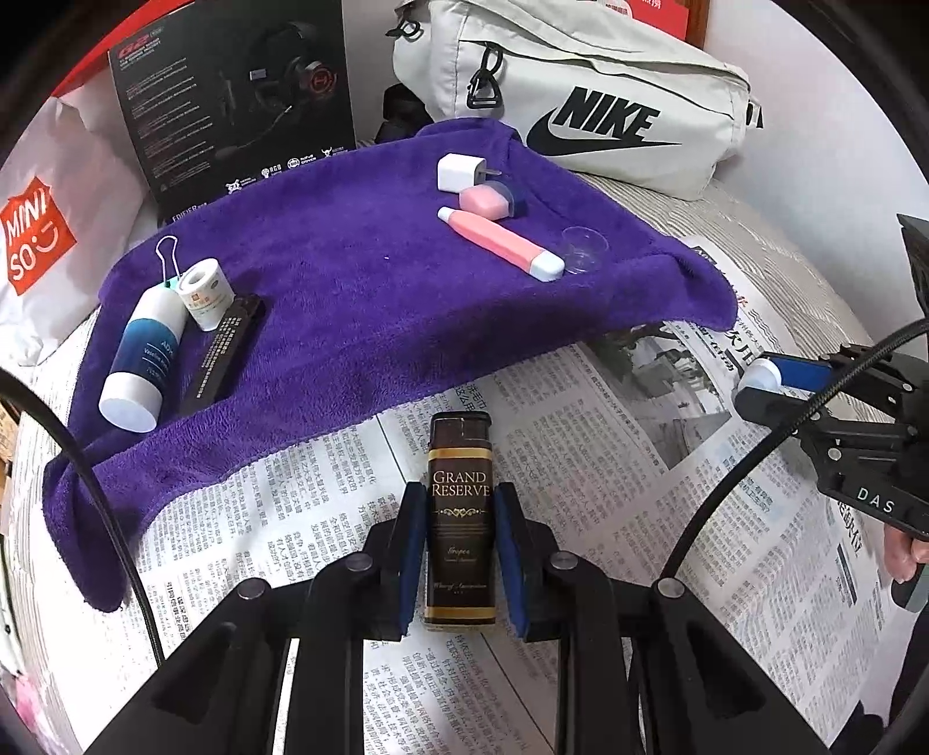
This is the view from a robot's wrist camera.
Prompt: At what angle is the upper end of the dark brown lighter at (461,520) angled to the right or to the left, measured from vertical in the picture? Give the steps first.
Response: Ends: upper (461,410); lower (460,628)
Result: 0°

